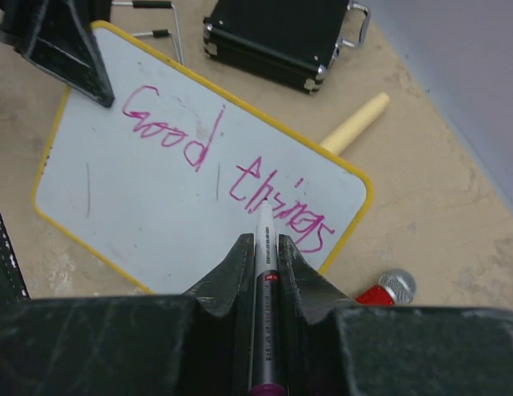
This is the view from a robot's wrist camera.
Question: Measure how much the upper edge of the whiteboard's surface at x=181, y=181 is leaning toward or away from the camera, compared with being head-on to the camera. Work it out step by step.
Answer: Normal (right, down, forward): [-0.28, 0.15, -0.95]
Result: Toward the camera by 7°

